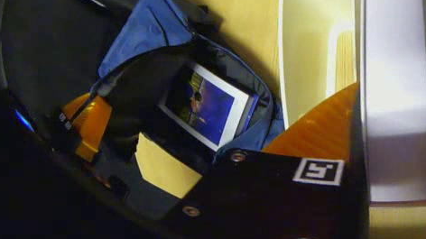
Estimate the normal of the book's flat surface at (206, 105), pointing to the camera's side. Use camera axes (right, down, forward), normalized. x=-0.57, y=0.15, z=-0.81
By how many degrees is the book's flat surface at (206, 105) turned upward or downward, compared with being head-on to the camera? down by 7°
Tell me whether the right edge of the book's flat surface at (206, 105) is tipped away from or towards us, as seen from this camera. towards
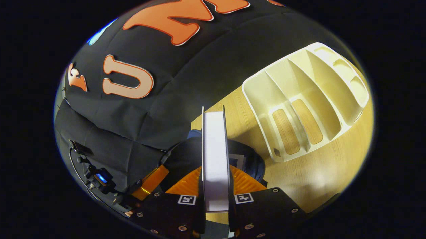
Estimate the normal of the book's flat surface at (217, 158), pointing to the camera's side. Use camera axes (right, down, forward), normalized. x=-0.05, y=-0.54, z=-0.84
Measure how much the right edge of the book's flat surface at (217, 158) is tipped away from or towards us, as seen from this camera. 0°
